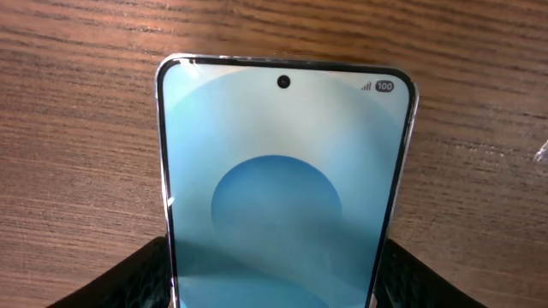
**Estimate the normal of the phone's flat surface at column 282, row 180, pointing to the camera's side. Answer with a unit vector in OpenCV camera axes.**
(0.01, 0.30, -0.95)

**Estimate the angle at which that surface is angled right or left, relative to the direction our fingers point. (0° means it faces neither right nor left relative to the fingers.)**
1° right

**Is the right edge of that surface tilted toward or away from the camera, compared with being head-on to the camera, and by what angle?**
2° away from the camera

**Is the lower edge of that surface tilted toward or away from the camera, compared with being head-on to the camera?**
away from the camera

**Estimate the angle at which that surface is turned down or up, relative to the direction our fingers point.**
9° up

